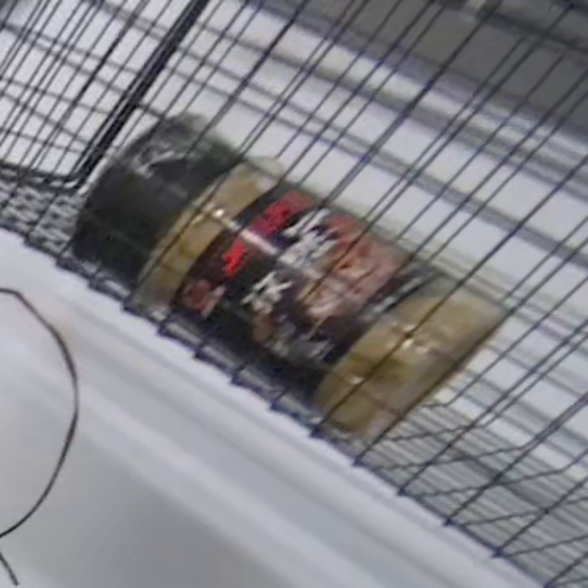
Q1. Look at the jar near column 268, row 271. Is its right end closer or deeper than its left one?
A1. Closer.

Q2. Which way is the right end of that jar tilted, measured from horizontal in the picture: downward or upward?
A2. Down.

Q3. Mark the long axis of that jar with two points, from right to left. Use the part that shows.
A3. column 445, row 383 and column 105, row 169

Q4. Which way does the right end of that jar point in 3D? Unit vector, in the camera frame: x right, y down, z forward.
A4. (0.74, 0.60, -0.31)

